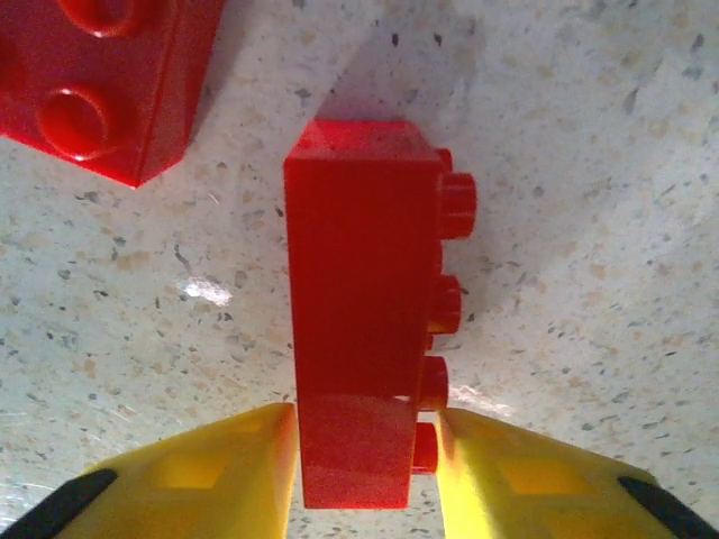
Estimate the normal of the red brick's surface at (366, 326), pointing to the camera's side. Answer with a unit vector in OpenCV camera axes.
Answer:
x=0.00, y=0.45, z=-0.89
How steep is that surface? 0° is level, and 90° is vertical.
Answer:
0 degrees.
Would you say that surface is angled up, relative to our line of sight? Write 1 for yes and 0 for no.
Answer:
0
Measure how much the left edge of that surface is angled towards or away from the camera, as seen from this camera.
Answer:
1 degree towards.
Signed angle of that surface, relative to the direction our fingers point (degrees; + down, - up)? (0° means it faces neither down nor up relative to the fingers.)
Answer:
0
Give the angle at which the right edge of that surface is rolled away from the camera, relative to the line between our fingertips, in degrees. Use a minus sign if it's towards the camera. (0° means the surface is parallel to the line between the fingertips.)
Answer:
1
